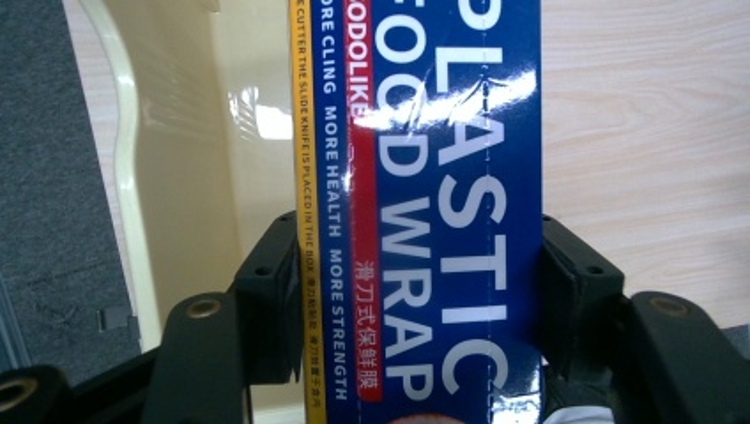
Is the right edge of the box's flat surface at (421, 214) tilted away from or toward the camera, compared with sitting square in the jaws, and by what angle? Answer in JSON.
{"direction": "away", "degrees": 3}
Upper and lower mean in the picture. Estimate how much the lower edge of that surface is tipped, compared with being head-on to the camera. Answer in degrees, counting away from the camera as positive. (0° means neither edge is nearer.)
4
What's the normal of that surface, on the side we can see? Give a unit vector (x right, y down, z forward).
(0.05, 0.06, -1.00)
